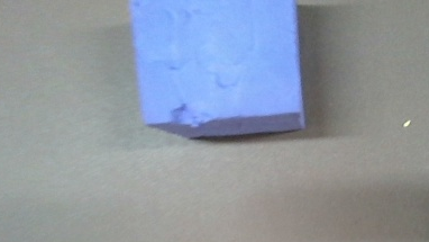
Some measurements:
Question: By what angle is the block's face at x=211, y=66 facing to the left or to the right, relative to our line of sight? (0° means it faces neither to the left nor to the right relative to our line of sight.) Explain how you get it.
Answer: Normal (right, down, forward): x=-0.18, y=-0.10, z=-0.98
Result: 11 degrees to the left

